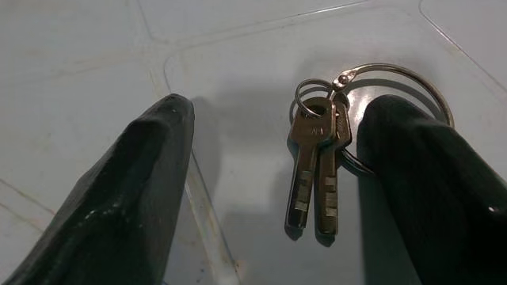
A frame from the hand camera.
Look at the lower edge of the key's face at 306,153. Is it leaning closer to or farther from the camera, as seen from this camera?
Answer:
Closer.
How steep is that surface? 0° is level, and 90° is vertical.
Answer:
18°.
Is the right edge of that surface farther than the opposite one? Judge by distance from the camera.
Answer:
No.
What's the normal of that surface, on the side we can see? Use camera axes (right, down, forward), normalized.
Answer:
x=-0.31, y=-0.54, z=-0.79
